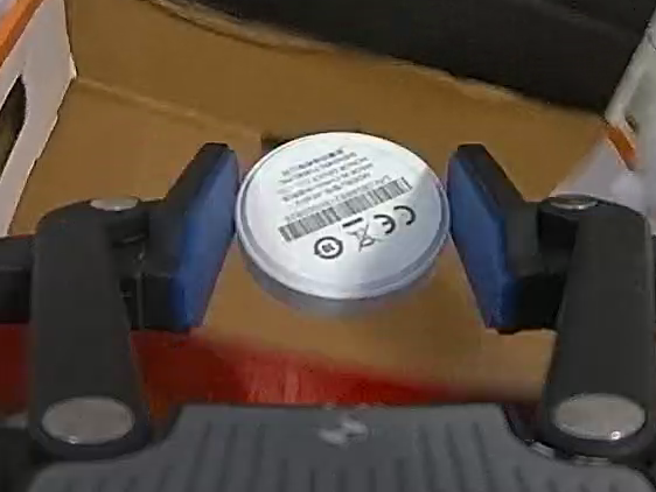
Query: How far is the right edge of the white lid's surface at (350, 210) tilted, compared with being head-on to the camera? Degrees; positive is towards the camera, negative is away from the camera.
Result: 2
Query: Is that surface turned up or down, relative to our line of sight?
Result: Up
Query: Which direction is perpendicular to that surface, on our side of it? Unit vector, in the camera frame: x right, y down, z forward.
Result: (-0.05, -0.42, -0.91)
